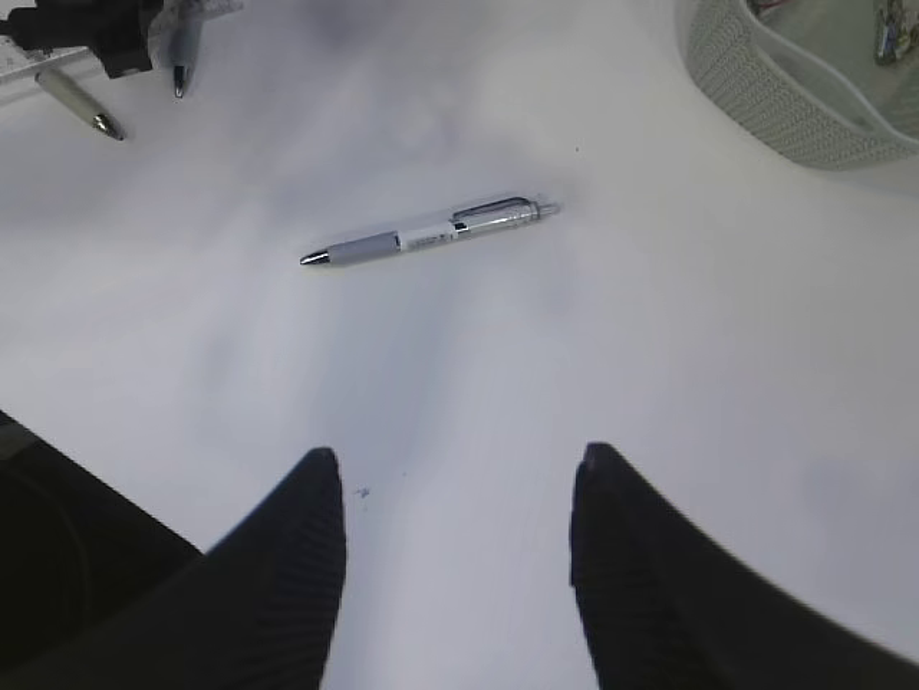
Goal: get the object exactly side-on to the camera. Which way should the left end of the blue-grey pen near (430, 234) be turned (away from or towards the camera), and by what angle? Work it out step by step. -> Ends: left (301, 265); right (558, 202)
Axis, right to left (right, down, forward): x=-0.96, y=0.26, z=-0.12
Result: Turn it 7 degrees away from the camera.
